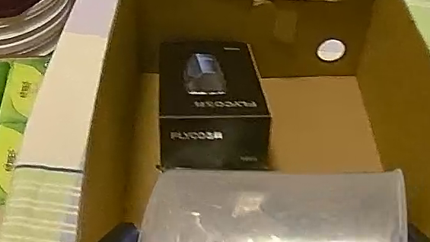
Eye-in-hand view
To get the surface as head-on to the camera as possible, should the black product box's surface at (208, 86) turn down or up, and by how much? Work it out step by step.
Normal (right, down, forward): x=0.05, y=-0.83, z=-0.56
Result: turn it 59° down
